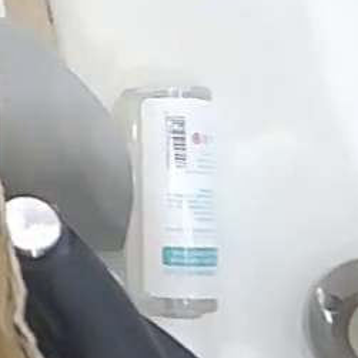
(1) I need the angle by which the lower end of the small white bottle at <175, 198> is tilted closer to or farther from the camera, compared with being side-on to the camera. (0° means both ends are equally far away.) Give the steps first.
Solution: Ends: lower <173, 316>; upper <176, 85>
Axis, upper to lower (right, down, forward): (-0.03, 1.00, -0.02)
Result: 0 degrees
